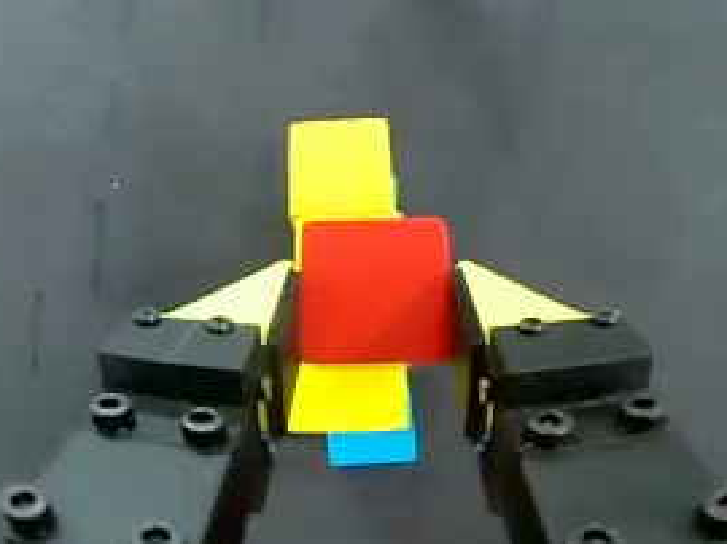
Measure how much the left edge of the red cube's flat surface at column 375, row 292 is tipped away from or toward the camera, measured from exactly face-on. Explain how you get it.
Normal (right, down, forward): [-0.06, -0.20, -0.98]
Result: 2 degrees away
